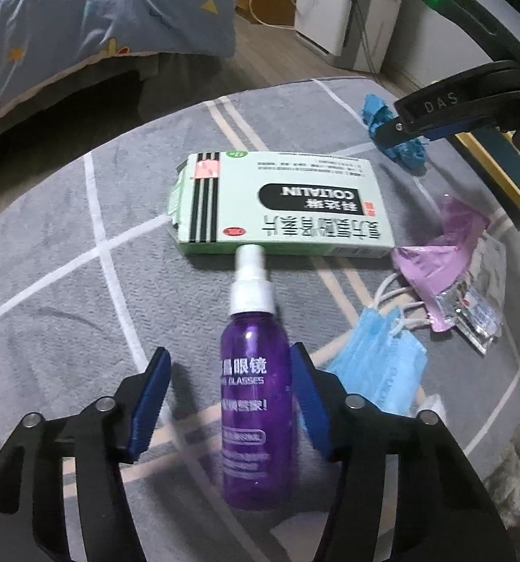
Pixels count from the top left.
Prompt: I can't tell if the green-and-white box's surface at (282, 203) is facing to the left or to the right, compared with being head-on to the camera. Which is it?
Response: To the right.

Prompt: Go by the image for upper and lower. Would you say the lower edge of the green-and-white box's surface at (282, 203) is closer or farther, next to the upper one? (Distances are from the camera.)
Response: Closer.

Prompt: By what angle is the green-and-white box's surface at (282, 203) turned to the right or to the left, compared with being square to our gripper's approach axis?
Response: 2° to the left.

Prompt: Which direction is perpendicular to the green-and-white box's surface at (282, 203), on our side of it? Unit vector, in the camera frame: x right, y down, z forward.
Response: x=0.09, y=-0.33, z=-0.94

